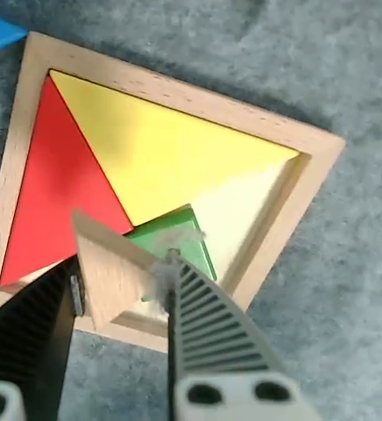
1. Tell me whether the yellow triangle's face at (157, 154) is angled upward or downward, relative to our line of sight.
down
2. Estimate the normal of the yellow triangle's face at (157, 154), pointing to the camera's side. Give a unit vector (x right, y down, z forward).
x=0.15, y=0.41, z=-0.90
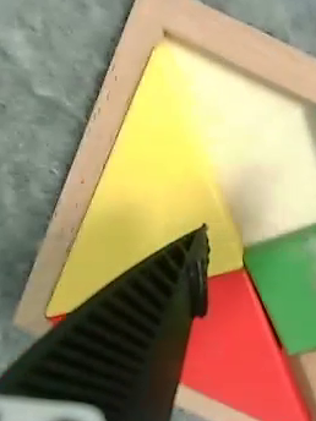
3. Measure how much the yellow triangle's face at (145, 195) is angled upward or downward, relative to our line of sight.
down by 21 deg
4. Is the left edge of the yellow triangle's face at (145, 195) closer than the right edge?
no
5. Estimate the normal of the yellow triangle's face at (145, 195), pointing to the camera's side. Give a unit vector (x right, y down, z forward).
x=-0.26, y=0.37, z=-0.89
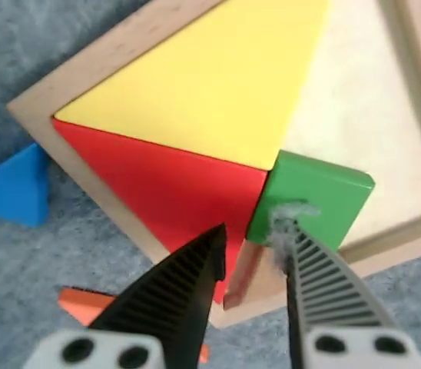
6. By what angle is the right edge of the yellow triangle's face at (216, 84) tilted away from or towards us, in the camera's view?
towards by 4 deg
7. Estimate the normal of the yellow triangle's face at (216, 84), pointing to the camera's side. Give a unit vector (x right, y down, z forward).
x=-0.08, y=0.55, z=-0.83
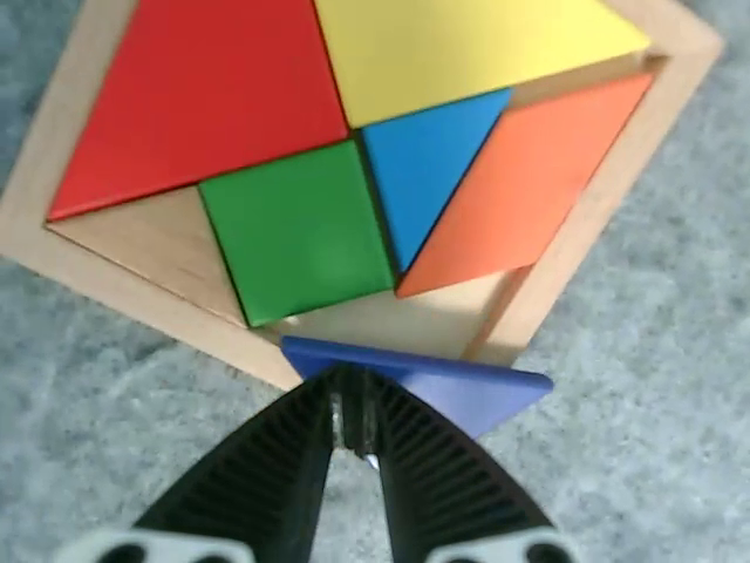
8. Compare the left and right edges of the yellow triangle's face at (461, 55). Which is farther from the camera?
right
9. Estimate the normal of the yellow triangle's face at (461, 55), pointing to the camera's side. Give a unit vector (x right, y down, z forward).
x=0.08, y=0.23, z=-0.97
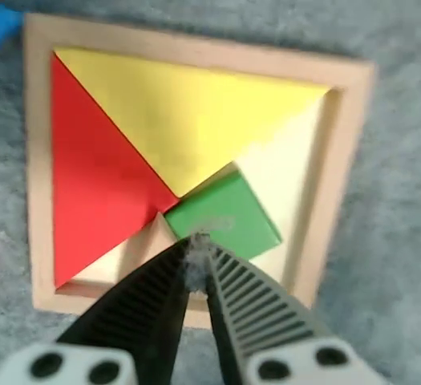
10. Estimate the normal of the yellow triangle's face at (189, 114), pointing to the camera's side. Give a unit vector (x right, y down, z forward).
x=0.01, y=0.31, z=-0.95
